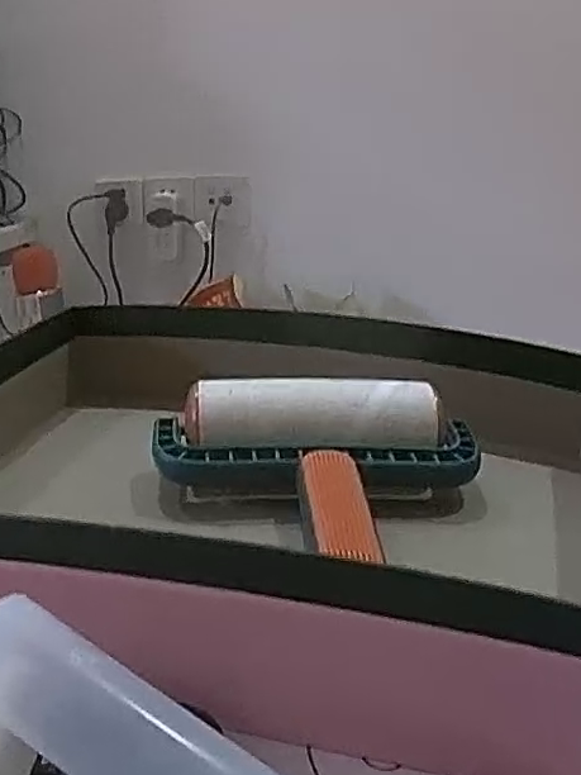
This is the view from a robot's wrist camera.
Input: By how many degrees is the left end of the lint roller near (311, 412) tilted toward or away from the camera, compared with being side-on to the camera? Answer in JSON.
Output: {"direction": "toward", "degrees": 5}
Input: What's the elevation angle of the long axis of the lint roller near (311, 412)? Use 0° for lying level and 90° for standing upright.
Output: 1°
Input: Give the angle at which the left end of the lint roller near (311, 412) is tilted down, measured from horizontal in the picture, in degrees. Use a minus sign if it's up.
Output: -1
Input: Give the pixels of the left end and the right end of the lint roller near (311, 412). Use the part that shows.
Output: (178, 414) and (443, 418)
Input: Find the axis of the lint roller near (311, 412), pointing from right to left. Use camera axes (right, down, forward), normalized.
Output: (-1.00, 0.00, -0.06)
